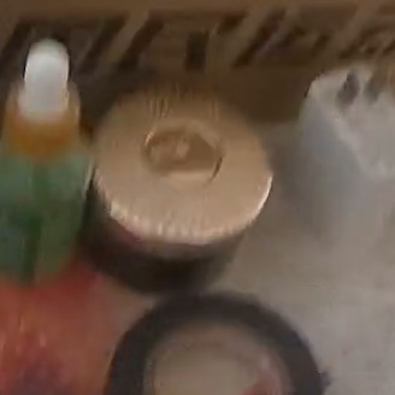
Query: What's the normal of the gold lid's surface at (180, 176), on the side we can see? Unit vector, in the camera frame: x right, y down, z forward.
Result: x=0.22, y=-0.47, z=-0.86
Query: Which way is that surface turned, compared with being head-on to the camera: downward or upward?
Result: Up
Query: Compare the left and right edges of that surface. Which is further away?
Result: Right
